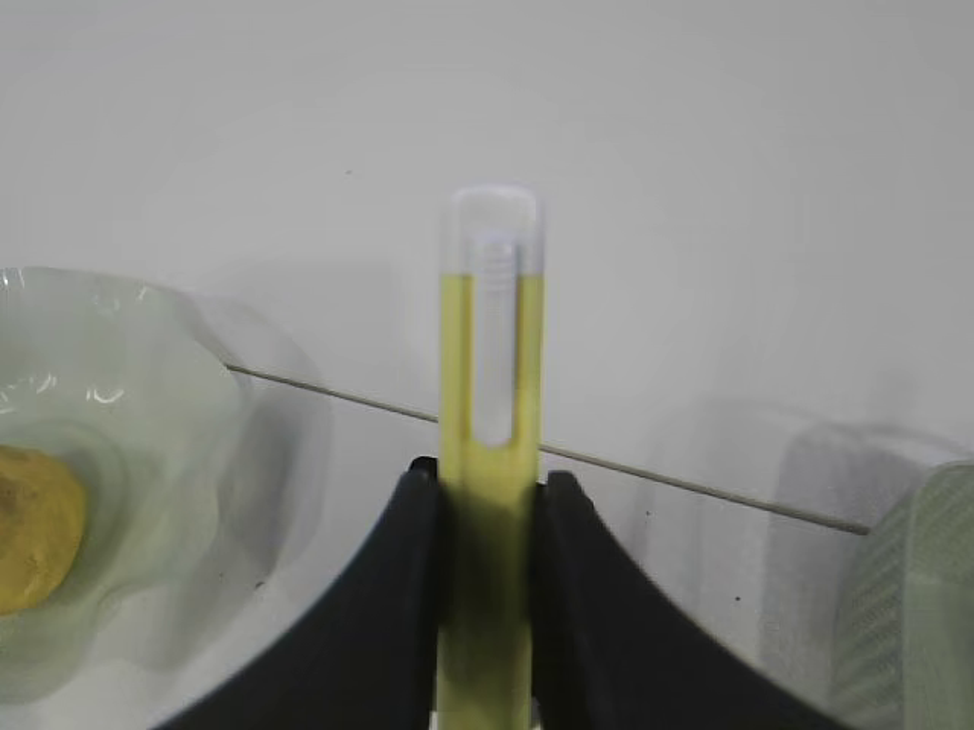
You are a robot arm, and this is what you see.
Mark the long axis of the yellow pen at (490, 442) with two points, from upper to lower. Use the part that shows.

(491, 186) and (490, 729)

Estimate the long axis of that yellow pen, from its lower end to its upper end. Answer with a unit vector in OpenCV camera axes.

(0.00, -1.00, -0.04)

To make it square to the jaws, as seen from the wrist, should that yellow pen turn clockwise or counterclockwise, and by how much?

0°

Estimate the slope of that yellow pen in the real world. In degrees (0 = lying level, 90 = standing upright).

33°

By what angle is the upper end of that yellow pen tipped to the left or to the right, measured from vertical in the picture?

0°

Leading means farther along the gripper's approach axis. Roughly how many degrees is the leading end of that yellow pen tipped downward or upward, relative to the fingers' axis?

up by 65°

